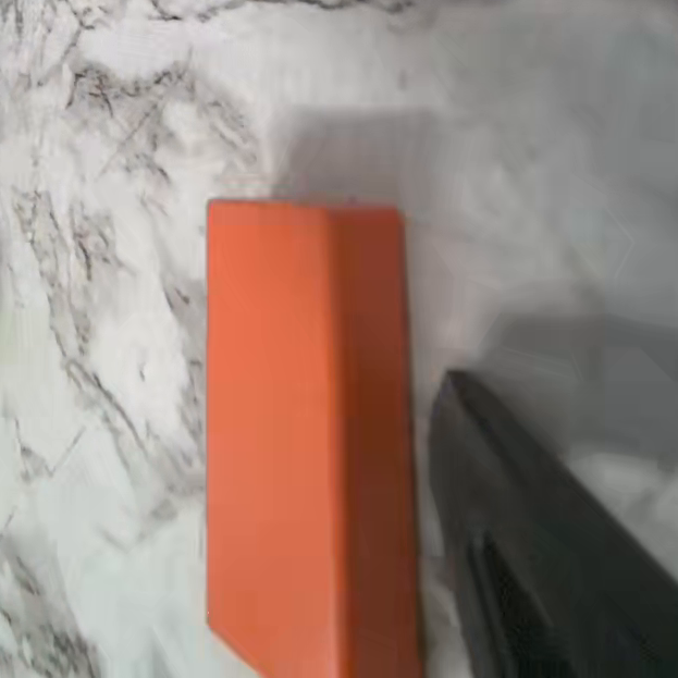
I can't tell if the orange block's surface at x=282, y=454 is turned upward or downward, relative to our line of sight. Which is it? Downward.
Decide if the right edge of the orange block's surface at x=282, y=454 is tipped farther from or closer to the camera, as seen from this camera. Closer to the camera.
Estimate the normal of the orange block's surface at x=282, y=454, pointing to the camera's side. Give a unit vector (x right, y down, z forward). (-0.69, 0.14, -0.71)
